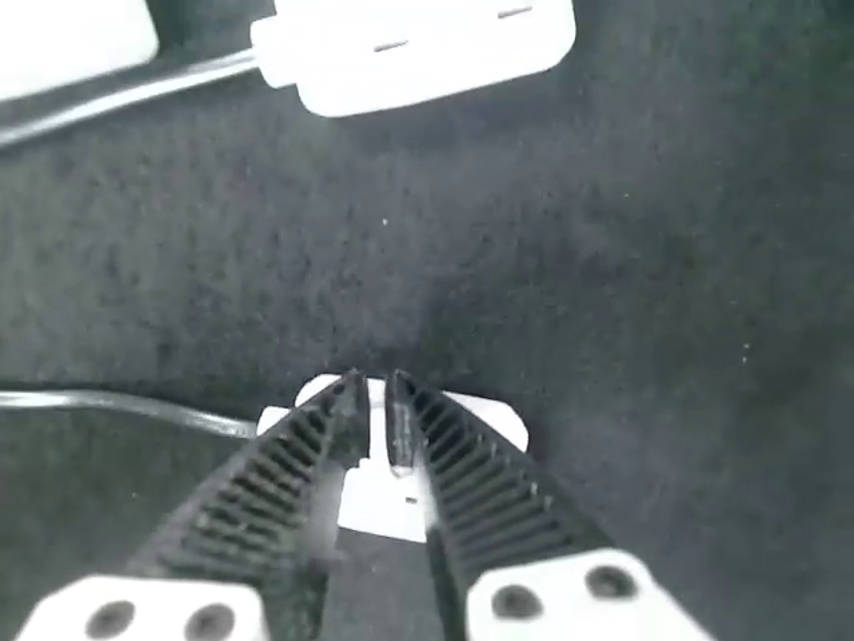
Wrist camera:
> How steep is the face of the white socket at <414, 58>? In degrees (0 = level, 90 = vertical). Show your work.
Normal (right, down, forward): (-0.06, 0.31, -0.95)
Up: (-0.03, 0.29, -0.96)
Result: 2 degrees
